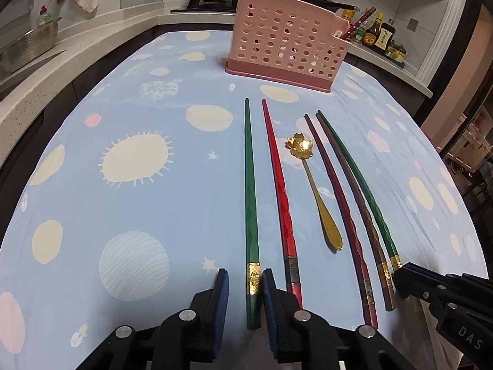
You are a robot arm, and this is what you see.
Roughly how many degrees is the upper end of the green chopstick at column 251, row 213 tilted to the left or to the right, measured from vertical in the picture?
left by 2 degrees

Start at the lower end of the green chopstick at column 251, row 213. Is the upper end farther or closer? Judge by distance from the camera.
farther

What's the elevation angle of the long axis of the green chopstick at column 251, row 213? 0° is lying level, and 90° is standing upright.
0 degrees

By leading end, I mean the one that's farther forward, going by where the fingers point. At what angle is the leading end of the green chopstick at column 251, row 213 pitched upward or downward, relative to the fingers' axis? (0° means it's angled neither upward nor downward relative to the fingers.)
up by 45 degrees

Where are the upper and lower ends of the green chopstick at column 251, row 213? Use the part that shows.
column 246, row 98 and column 254, row 329

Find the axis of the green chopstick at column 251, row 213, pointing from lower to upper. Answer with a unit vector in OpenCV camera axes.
x=-0.02, y=-0.78, z=0.63

